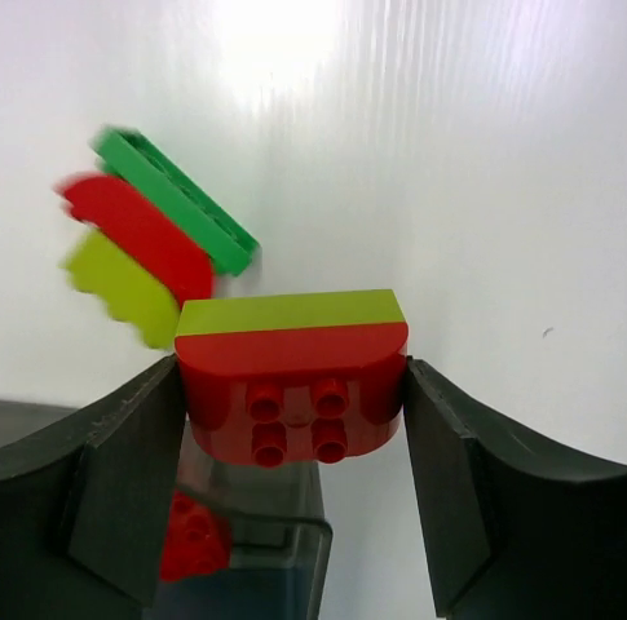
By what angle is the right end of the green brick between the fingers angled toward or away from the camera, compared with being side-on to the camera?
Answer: 0 deg.
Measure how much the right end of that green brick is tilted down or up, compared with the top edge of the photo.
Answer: Up by 3 deg.
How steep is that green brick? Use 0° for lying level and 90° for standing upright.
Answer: 2 deg.
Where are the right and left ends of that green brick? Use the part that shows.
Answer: <403, 305> and <176, 318>
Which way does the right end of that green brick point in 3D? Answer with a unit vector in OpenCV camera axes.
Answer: [1.00, -0.06, 0.04]
